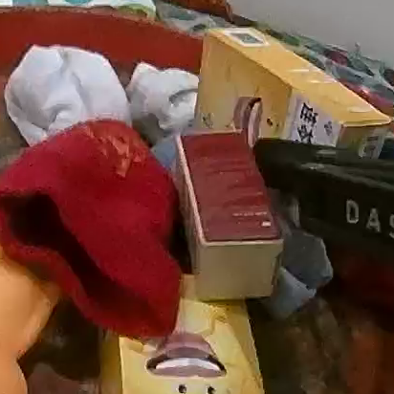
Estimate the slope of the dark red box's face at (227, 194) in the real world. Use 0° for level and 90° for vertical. 20°.
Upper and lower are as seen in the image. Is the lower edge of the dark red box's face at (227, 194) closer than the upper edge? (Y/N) Y
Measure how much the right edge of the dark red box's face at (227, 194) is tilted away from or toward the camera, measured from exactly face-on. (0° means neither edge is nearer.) 3° away.
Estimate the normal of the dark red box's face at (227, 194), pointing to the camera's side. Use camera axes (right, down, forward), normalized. [0.00, -0.62, -0.78]
